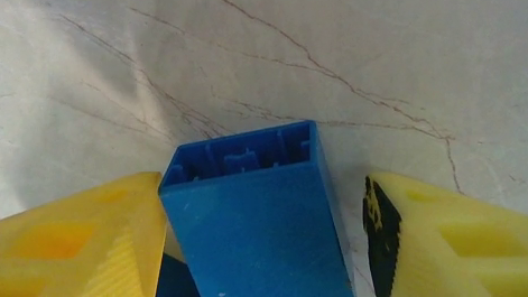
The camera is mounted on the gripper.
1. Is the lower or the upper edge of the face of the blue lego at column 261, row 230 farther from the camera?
Lower.
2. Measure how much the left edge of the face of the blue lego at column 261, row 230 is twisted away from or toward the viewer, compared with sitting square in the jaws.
4° away.
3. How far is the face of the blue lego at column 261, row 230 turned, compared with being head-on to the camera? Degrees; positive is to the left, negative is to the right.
5
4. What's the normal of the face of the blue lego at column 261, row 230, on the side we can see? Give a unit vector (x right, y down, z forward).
(-0.06, 0.54, -0.84)
